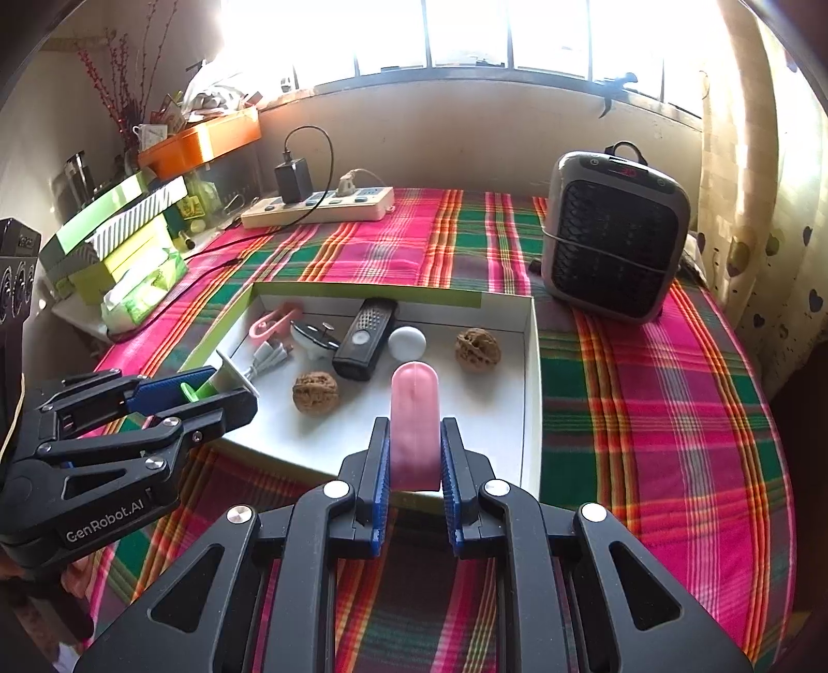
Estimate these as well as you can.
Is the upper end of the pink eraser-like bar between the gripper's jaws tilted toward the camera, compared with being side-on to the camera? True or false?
False.

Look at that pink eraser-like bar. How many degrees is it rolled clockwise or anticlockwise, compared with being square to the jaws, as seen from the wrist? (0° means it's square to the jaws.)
1° clockwise.

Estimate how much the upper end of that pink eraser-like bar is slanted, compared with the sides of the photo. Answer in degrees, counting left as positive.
-1

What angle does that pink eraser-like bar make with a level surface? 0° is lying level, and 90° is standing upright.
16°.

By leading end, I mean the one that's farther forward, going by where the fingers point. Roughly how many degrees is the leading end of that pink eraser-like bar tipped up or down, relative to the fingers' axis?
47° up.

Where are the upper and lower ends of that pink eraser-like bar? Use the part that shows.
<416, 362> and <414, 490>

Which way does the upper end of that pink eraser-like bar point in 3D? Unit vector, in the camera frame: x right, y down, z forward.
x=0.02, y=-0.87, z=0.50

